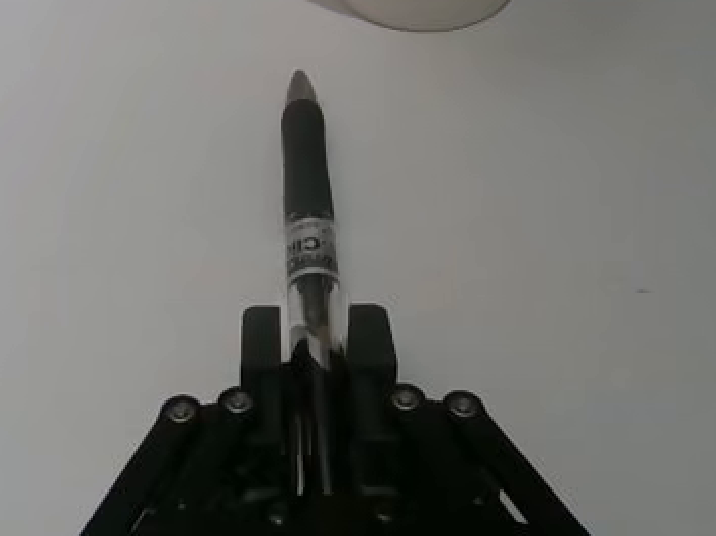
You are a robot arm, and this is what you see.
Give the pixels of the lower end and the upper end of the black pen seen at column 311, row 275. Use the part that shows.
column 322, row 492 and column 301, row 71
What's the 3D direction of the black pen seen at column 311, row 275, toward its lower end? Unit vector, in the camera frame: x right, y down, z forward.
x=0.08, y=0.77, z=-0.63
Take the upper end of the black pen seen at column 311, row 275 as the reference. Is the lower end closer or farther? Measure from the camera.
closer
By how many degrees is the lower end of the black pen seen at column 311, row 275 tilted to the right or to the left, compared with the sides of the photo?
3 degrees to the right
